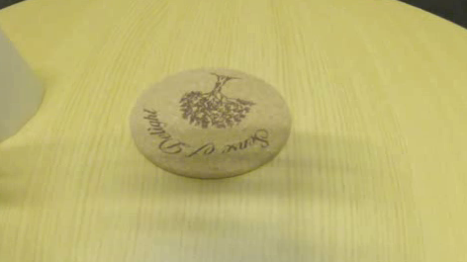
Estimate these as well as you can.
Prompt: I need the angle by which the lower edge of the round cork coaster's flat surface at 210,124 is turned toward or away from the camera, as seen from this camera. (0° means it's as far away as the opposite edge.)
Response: toward by 40 degrees

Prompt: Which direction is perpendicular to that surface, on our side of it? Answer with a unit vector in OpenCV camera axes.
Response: (0.06, -0.62, -0.78)

